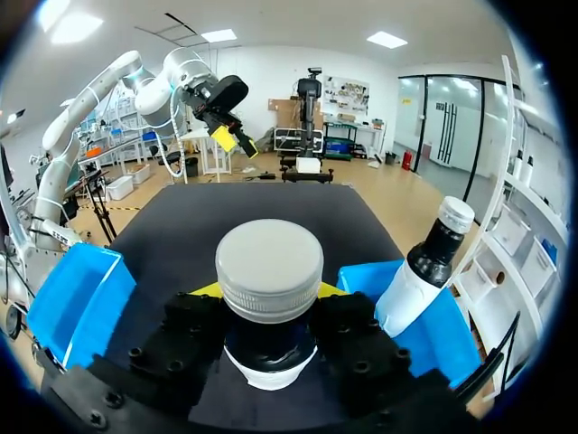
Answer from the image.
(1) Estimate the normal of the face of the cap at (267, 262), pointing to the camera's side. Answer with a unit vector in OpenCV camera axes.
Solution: x=0.04, y=-0.76, z=-0.65
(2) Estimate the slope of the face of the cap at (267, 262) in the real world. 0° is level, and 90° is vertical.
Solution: 8 deg.
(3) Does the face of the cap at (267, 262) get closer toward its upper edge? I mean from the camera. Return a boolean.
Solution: False
